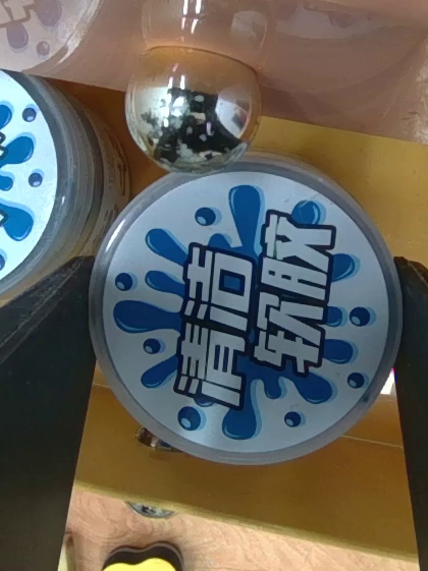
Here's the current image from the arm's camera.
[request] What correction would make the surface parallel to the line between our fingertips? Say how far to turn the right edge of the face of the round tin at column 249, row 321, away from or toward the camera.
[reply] turn it away from the camera by 3 degrees
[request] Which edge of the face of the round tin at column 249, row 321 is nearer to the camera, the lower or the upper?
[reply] the upper edge
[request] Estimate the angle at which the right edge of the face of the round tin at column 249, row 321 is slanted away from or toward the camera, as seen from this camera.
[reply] toward the camera by 3 degrees
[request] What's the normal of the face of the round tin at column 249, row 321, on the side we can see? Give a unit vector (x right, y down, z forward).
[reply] x=-0.10, y=0.16, z=-0.98
